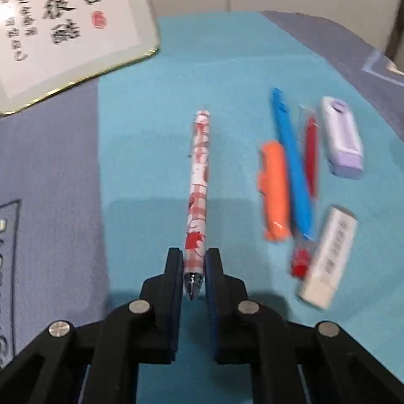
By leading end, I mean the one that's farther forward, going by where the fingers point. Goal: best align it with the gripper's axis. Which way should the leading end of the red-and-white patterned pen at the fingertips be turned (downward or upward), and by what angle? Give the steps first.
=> Ends: upper column 202, row 109; lower column 192, row 299
Axis, lower to upper (right, down, forward): [0.03, -0.84, 0.55]
Fingers: [-0.03, -0.30, 0.95]
Result: Turn it downward by 39°
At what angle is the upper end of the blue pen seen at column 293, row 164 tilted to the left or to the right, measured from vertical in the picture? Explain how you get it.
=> Ends: upper column 272, row 89; lower column 308, row 240
Result: To the left by 13°
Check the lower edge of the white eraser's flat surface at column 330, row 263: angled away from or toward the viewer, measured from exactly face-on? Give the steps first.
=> Normal (right, down, forward): [0.03, -0.49, -0.87]
Result: Toward the viewer
